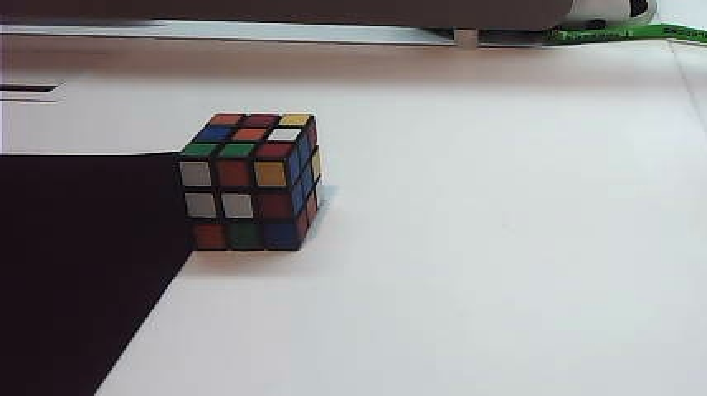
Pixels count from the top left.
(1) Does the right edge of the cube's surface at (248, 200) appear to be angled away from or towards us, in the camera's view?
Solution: towards
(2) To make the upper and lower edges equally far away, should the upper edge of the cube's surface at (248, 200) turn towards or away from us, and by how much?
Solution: turn it 32° away from us
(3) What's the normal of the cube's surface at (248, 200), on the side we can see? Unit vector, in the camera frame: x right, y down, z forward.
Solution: x=-0.19, y=0.51, z=-0.84
